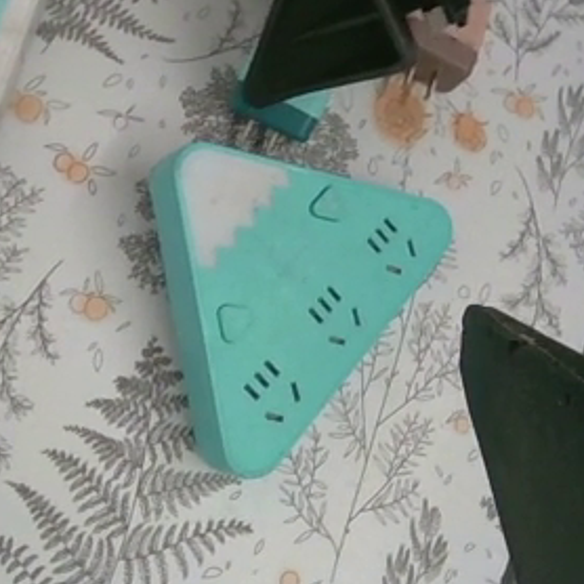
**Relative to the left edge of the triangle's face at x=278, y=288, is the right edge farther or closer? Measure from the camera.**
farther

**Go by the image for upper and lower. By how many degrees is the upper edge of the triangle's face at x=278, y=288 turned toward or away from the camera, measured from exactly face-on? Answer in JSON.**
{"direction": "away", "degrees": 3}

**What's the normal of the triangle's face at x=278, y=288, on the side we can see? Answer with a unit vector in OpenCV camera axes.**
(0.46, -0.05, -0.89)

